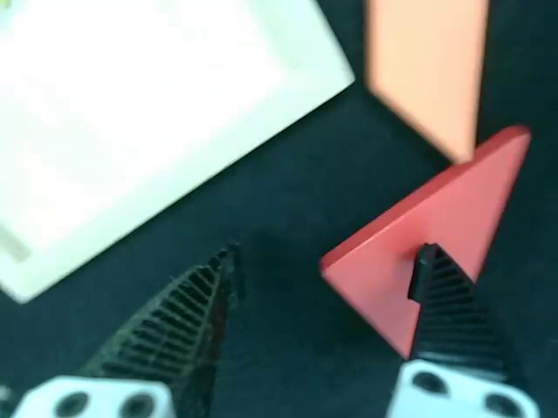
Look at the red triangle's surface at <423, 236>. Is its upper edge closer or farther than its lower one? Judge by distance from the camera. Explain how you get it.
Normal (right, down, forward): x=0.06, y=0.45, z=-0.89
Result: Closer.
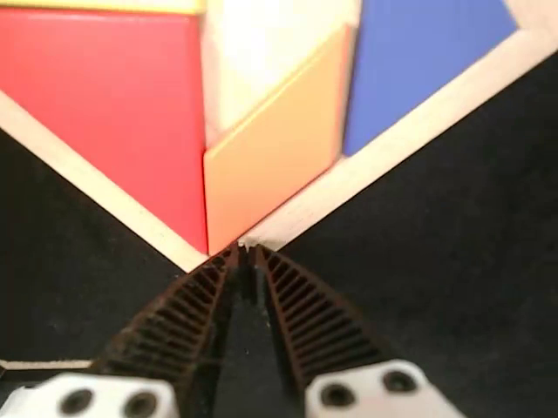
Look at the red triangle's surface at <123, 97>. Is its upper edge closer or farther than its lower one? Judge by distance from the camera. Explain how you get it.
Normal (right, down, forward): x=-0.02, y=0.53, z=-0.85
Result: Closer.
